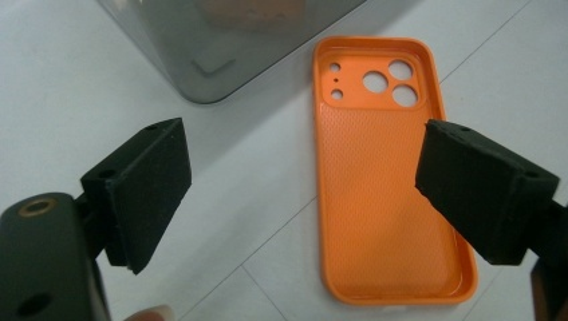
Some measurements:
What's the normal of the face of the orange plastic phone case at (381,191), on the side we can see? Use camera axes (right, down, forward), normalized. [0.06, -0.34, -0.94]
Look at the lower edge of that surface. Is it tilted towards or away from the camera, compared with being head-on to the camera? towards
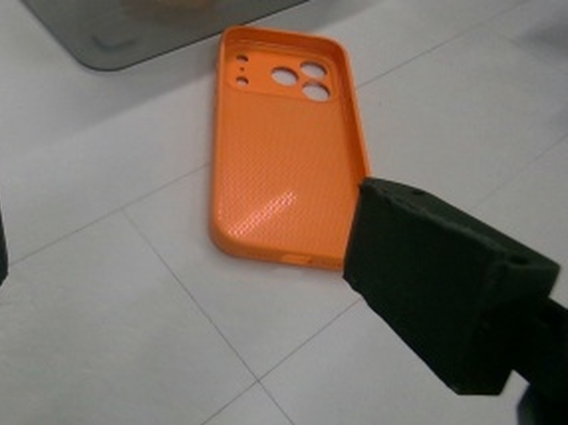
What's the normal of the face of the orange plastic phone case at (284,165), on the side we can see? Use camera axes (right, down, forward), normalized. [0.34, -0.56, -0.75]
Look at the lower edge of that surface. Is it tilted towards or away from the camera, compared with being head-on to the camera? towards
